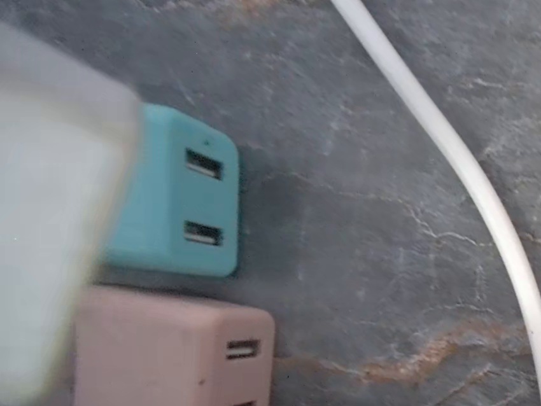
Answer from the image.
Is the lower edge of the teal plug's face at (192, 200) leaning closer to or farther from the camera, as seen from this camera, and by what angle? 1 degree farther.
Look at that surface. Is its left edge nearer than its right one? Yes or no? Yes.
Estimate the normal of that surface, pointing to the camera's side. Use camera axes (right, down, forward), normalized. x=0.81, y=0.02, z=-0.58
